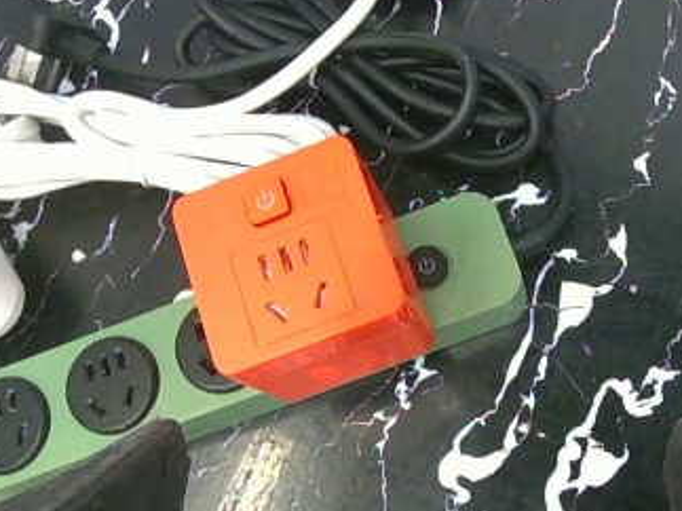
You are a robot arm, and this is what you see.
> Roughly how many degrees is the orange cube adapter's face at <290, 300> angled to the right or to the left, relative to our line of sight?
left by 19°
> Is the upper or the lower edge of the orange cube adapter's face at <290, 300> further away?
upper
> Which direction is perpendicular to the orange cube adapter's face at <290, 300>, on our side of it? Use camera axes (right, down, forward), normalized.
[-0.25, -0.29, -0.92]
